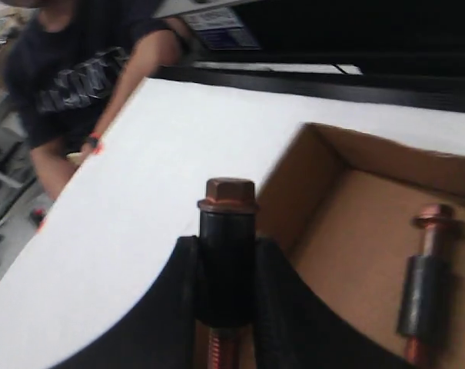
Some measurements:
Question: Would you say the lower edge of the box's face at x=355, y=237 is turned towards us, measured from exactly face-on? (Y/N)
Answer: Y

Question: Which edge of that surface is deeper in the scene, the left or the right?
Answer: the left edge

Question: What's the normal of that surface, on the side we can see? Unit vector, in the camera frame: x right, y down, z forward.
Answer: (-0.64, -0.52, -0.56)

